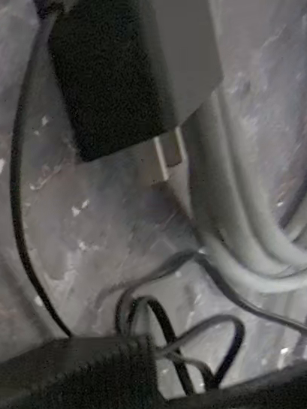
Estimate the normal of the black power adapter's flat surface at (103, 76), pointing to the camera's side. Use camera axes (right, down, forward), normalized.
[-0.37, 0.40, -0.84]
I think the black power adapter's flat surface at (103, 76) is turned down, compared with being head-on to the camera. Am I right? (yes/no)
yes
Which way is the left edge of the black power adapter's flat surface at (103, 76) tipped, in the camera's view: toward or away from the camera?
away from the camera
